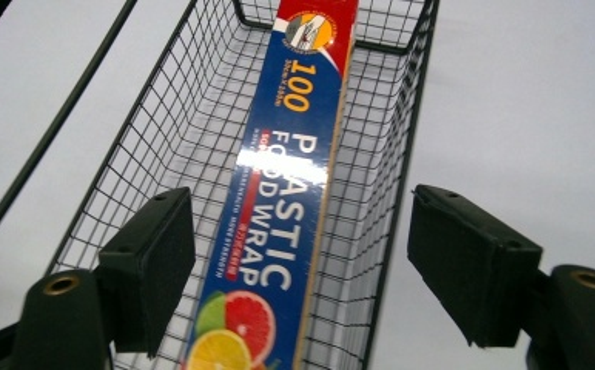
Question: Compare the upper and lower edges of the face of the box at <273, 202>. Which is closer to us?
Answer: The lower edge

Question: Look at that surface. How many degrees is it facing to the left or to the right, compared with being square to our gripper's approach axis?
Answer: To the left by 7 degrees

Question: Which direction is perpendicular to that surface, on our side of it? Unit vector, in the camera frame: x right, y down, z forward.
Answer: (-0.02, -0.35, -0.94)

